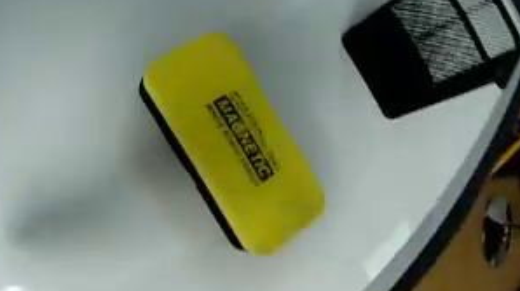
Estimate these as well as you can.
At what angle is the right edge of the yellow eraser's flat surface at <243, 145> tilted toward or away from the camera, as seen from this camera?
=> away from the camera by 21 degrees
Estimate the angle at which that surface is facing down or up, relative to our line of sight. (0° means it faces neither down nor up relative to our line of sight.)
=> up by 9 degrees
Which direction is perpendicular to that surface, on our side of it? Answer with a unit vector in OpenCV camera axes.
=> x=0.39, y=-0.15, z=-0.91
